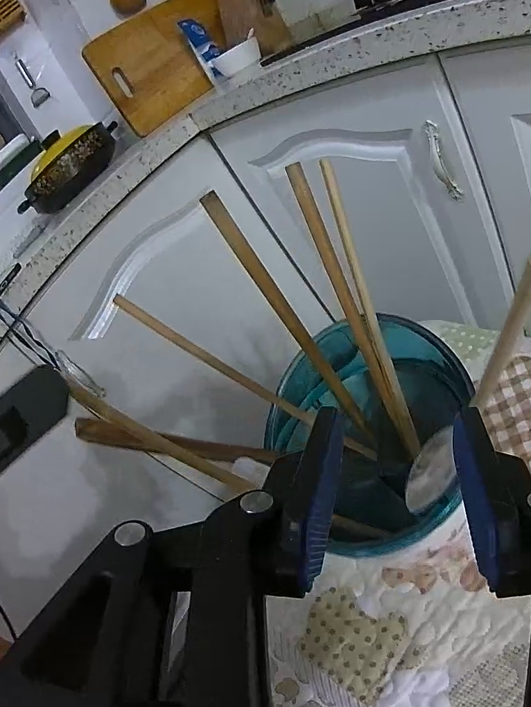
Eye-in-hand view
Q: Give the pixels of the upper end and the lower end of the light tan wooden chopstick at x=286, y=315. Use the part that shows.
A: x=207, y=193 and x=372, y=434
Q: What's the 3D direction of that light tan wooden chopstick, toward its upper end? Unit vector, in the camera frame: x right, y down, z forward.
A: x=-0.56, y=-0.73, z=-0.41
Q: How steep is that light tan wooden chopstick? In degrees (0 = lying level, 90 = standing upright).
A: 78 deg
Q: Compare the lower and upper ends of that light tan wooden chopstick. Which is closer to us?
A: the upper end
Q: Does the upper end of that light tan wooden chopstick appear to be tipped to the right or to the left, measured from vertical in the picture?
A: to the left
